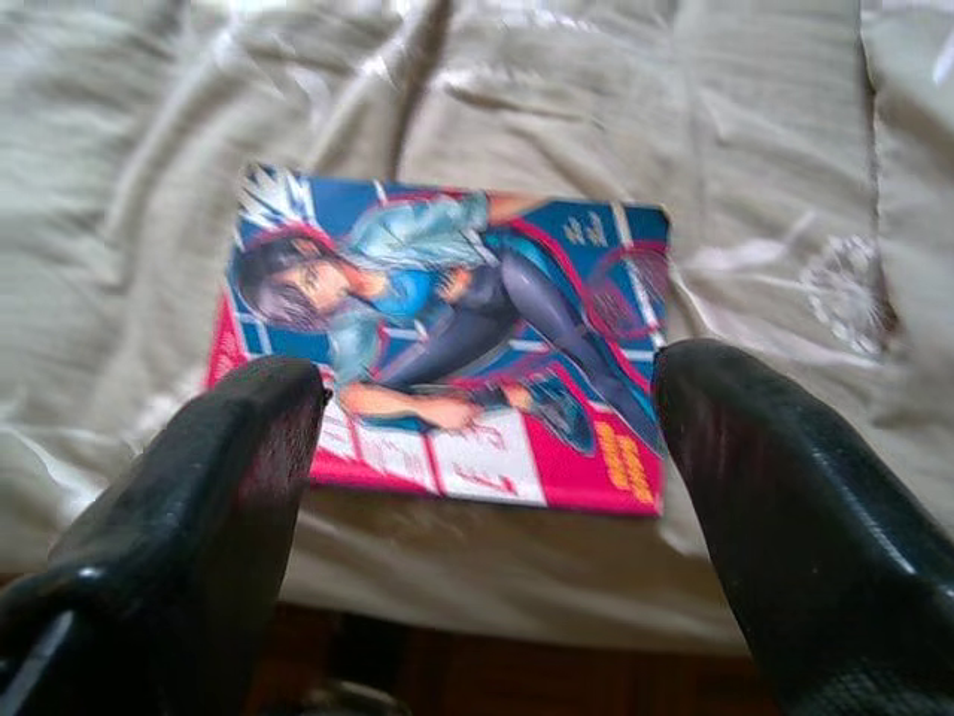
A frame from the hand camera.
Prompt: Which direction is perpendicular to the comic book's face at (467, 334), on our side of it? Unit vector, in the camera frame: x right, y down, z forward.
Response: x=-0.04, y=-0.20, z=-0.98

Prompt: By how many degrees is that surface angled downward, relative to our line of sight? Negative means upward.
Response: -14

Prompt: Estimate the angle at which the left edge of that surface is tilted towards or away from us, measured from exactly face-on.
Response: 3° away from us

